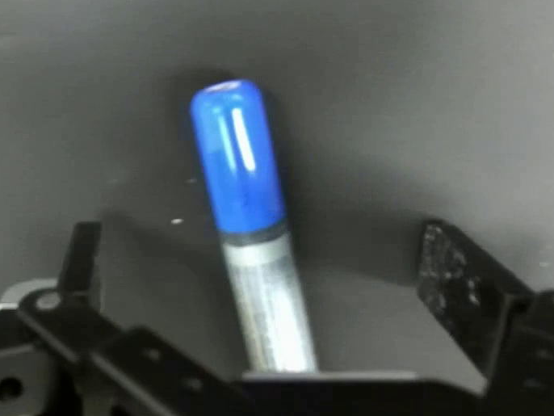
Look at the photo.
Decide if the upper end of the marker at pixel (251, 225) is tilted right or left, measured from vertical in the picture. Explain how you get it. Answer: Ends: upper (221, 83); lower (284, 375)
Result: left
